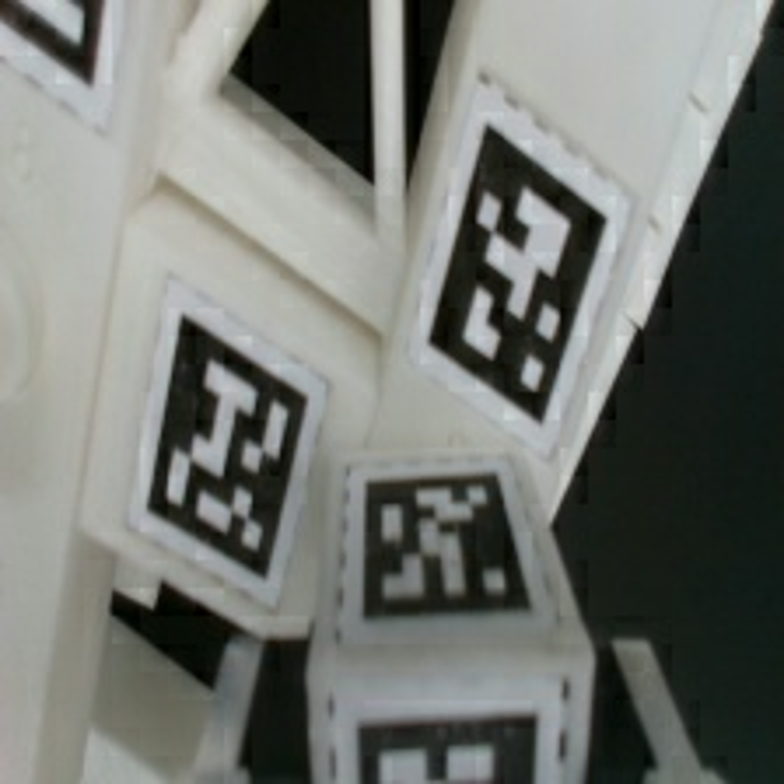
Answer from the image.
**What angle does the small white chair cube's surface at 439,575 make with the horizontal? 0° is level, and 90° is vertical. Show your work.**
Normal (right, down, forward): [-0.02, -0.90, -0.44]
Up: [-0.01, 0.38, -0.92]
Result: 86°

